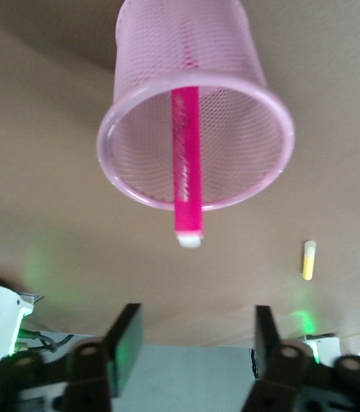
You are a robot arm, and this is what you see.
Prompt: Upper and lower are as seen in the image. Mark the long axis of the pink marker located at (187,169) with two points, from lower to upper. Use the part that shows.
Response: (190,247) and (183,87)

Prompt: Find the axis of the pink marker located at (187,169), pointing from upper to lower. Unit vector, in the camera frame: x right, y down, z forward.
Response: [0.05, 0.99, 0.11]

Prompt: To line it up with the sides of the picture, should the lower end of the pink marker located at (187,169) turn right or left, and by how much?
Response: Turn it left by 3 degrees

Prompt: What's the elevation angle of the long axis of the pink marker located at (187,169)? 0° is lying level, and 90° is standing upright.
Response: 50 degrees

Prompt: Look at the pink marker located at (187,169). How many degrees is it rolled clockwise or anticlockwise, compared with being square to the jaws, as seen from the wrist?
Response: Anticlockwise by 1 degree

